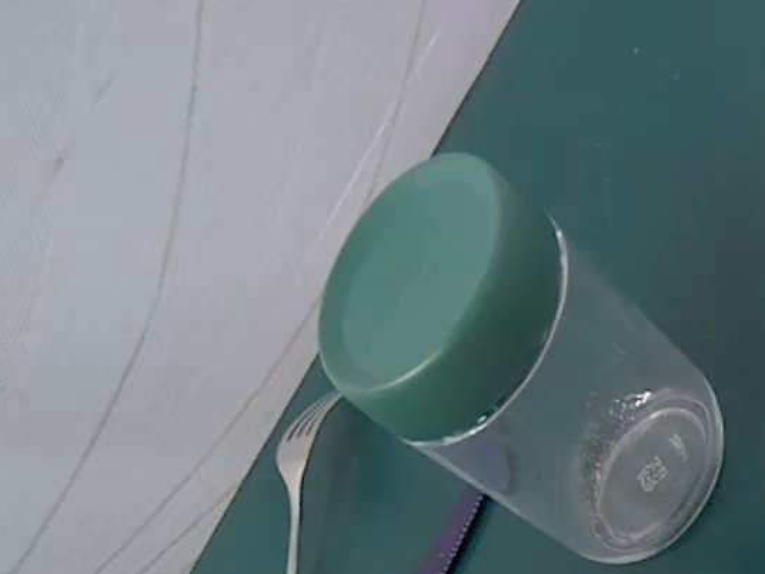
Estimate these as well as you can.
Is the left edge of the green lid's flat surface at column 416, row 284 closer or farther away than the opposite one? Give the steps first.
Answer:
Normal (right, down, forward): x=-0.69, y=-0.55, z=-0.47
Result: Farther away.
